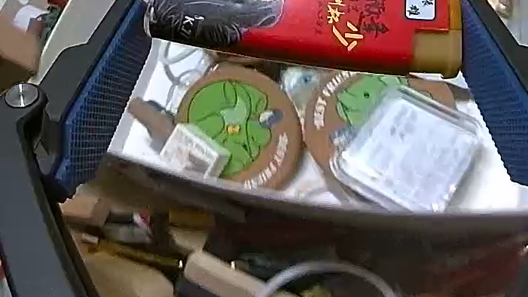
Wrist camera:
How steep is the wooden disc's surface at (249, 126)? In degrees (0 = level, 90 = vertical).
18°
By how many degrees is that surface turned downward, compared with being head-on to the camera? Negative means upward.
0
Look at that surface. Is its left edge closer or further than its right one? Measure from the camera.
Further
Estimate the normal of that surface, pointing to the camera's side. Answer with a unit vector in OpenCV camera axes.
[-0.43, 0.05, -0.90]
